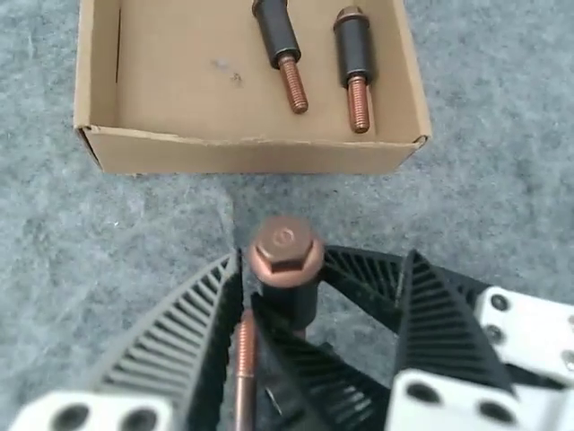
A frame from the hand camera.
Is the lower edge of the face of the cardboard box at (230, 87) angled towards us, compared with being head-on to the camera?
Yes
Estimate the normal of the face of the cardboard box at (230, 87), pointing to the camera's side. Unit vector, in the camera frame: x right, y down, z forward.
[0.14, -0.31, -0.94]
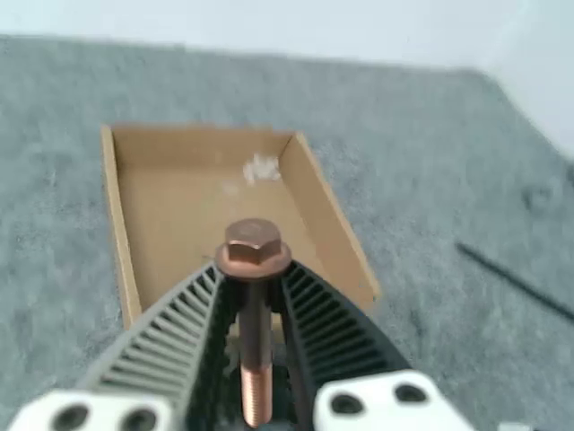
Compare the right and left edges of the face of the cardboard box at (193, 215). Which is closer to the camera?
Left
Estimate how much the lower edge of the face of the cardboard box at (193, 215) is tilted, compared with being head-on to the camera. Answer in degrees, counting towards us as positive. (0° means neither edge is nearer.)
37
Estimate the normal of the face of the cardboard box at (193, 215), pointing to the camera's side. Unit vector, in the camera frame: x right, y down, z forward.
[0.34, -0.60, -0.73]
